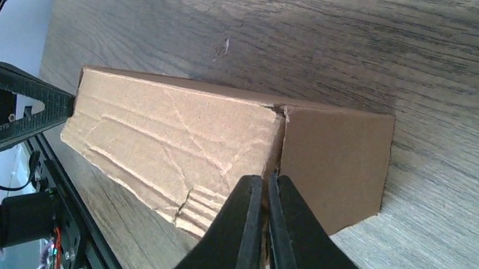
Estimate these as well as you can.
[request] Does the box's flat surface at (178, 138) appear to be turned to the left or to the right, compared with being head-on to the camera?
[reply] left
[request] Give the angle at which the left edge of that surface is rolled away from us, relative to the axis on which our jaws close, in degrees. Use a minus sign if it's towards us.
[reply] 40
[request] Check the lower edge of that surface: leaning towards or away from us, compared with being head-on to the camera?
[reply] towards
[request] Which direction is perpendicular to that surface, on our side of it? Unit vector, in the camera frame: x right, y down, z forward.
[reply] [-0.69, -0.15, -0.71]
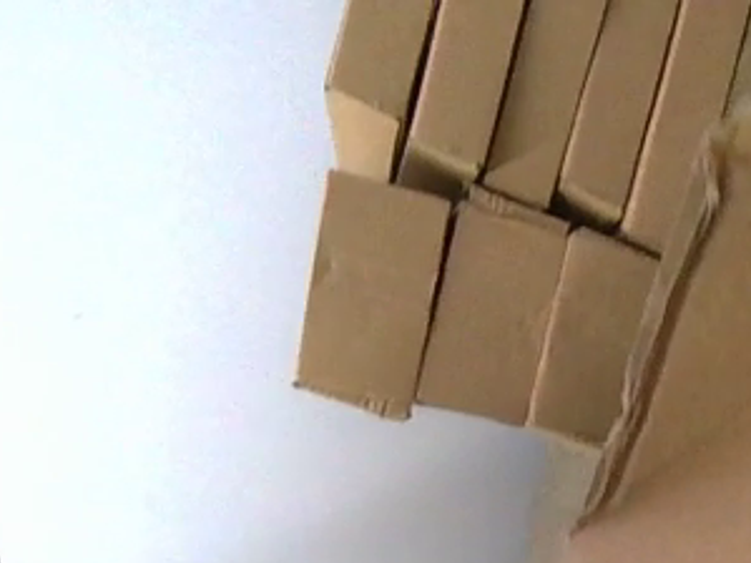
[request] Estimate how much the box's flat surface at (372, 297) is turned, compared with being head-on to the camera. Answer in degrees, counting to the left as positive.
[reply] -5
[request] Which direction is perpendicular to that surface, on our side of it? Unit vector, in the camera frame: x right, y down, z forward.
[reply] [0.09, -0.04, -1.00]
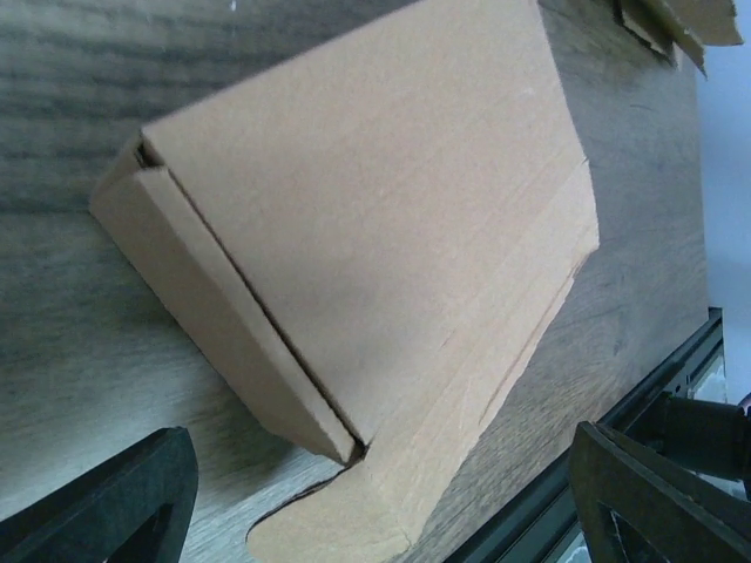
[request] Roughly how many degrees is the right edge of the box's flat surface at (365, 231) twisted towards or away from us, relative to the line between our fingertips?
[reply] away by 43°
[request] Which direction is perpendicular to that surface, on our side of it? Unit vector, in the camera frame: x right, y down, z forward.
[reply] [0.67, -0.02, -0.74]
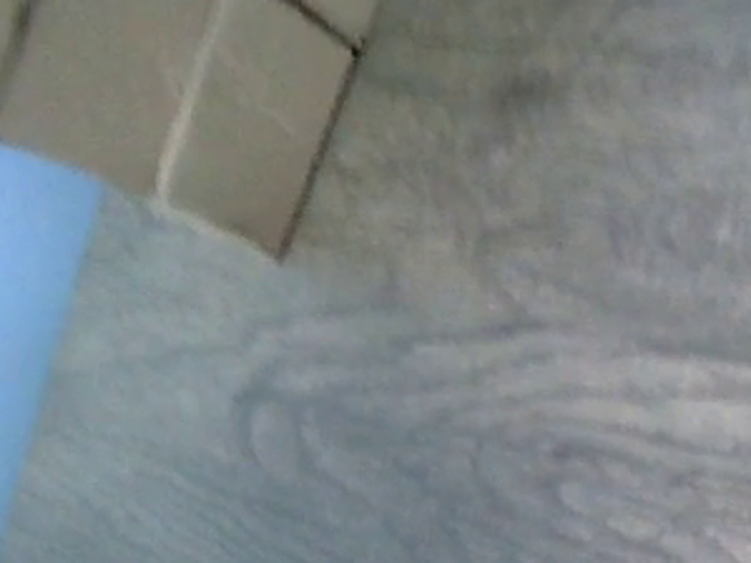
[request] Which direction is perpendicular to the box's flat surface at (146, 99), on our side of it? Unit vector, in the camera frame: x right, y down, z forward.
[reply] [0.40, 0.19, -0.90]
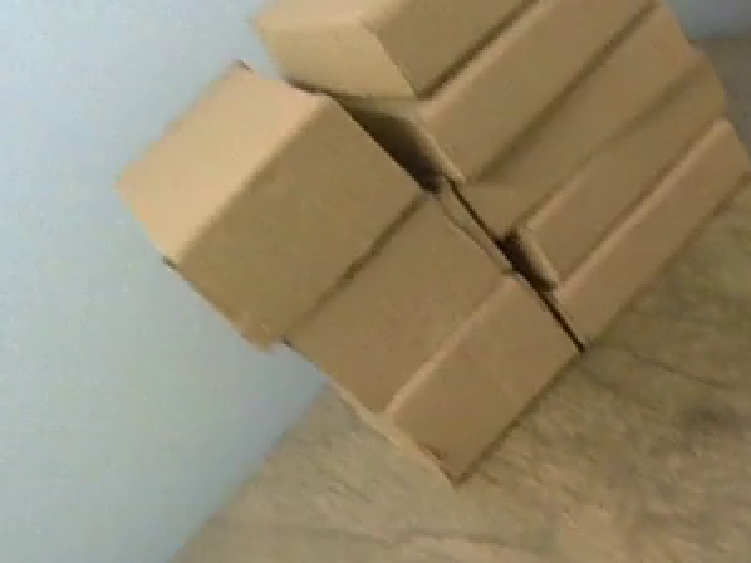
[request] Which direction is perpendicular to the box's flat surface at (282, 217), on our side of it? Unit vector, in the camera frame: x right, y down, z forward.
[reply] [0.29, 0.21, -0.93]
